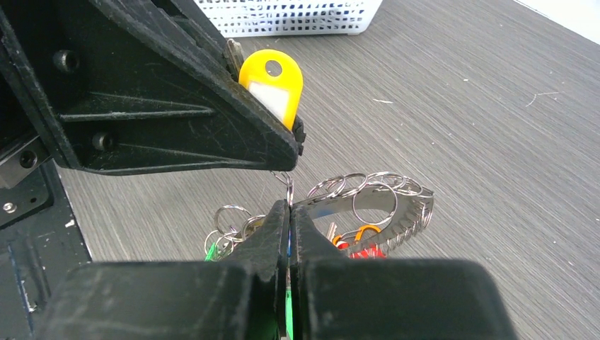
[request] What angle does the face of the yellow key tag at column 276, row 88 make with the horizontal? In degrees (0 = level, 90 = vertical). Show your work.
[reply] Normal (right, down, forward): [-0.12, 0.61, -0.78]
Up: [0.00, -0.51, -0.86]
Result: 69 deg.
